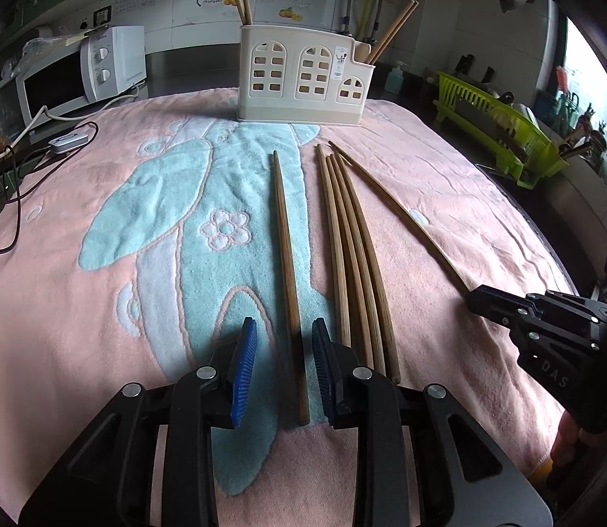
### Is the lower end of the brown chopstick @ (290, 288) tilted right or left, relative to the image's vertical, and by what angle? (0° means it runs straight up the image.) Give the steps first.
Ends: lower (304, 425); upper (275, 151)
Result: right by 6°

